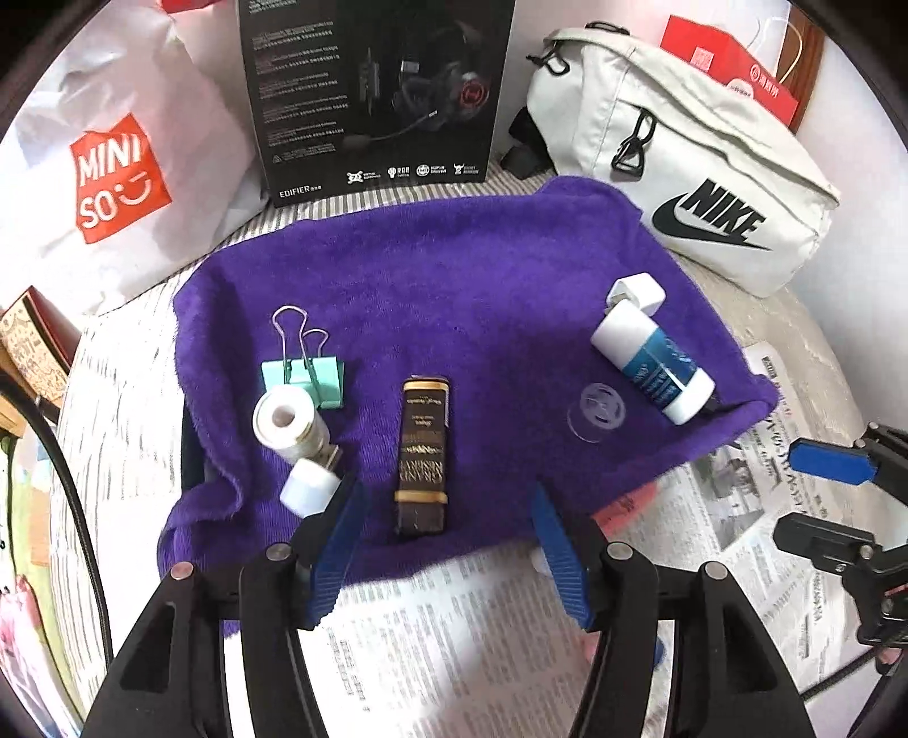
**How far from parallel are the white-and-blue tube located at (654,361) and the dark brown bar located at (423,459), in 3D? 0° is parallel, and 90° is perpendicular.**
41 degrees

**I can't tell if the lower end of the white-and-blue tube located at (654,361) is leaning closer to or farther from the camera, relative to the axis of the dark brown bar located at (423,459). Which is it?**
Farther

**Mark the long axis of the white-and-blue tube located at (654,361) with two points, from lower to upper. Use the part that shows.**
(699,411) and (606,314)

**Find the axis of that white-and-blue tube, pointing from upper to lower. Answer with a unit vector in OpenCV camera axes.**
(0.64, 0.69, -0.35)

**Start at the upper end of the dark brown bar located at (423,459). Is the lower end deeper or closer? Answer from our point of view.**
Closer

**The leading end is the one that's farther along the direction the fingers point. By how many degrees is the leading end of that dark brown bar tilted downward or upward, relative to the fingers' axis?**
45 degrees up

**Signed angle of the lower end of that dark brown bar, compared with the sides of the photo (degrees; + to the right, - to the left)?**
-3

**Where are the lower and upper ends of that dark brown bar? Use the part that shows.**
(420,541) and (427,376)

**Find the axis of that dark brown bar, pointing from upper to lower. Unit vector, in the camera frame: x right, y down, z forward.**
(-0.01, 0.83, -0.56)

